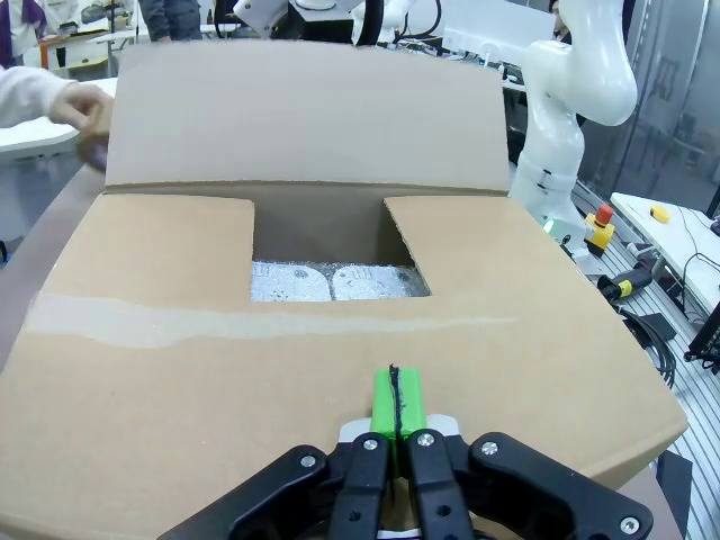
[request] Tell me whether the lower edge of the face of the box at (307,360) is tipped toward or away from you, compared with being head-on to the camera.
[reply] toward me
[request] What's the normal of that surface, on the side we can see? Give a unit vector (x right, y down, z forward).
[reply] x=0.13, y=-0.79, z=-0.60
